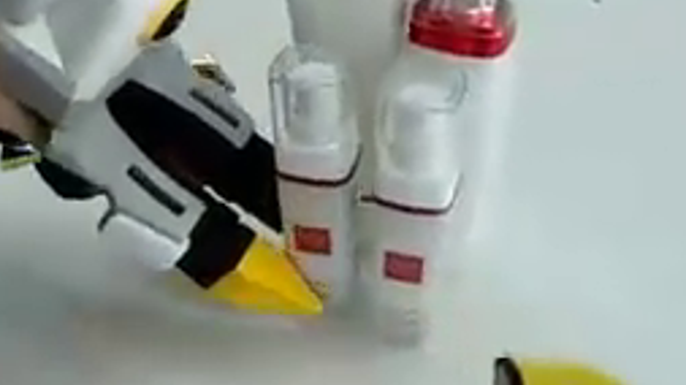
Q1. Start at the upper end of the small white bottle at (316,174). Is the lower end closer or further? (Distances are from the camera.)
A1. Further.

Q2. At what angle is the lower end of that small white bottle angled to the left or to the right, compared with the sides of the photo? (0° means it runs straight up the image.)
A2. 4° right.

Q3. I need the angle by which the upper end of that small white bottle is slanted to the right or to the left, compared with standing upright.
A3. 0°.

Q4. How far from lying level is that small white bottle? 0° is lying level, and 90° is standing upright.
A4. 82°.

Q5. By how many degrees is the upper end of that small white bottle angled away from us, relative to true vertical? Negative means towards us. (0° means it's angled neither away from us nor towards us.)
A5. 8

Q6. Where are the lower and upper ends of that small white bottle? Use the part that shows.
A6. (323,303) and (306,45)

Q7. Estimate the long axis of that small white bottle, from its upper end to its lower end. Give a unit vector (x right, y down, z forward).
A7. (0.03, 0.83, 0.56)

